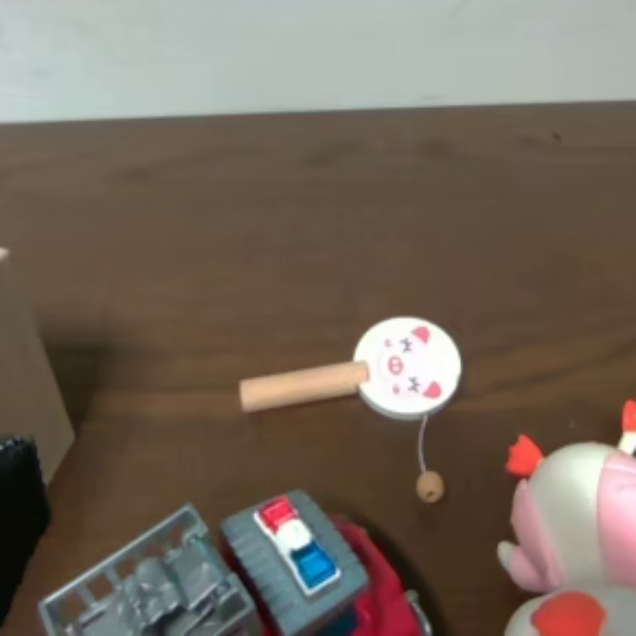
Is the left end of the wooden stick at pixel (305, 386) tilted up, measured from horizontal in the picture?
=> No.
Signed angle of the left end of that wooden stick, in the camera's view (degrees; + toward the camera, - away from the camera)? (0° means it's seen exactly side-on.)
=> 2
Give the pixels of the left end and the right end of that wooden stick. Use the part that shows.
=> (240, 396) and (368, 375)
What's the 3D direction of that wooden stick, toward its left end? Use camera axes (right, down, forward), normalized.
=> [-0.99, 0.15, -0.07]
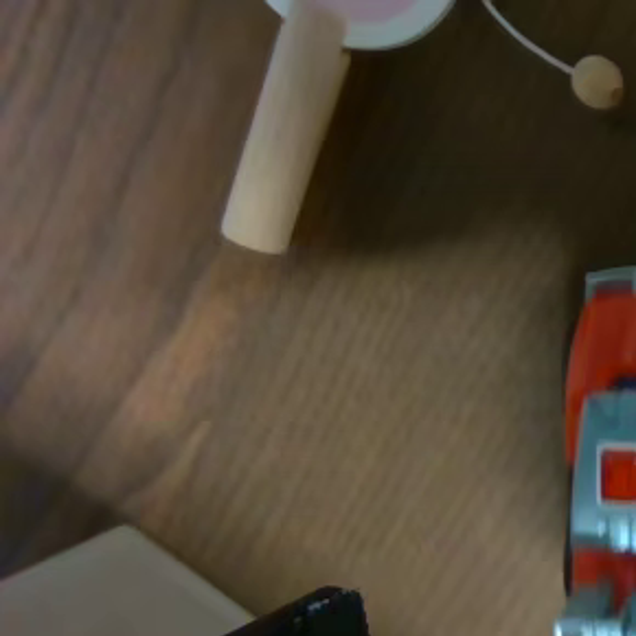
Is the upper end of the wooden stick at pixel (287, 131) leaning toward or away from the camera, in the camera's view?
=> Toward the camera.
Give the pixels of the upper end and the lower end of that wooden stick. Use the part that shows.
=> (326, 9) and (250, 248)
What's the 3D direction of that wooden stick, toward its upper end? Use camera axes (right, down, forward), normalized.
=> [0.29, -0.89, -0.34]
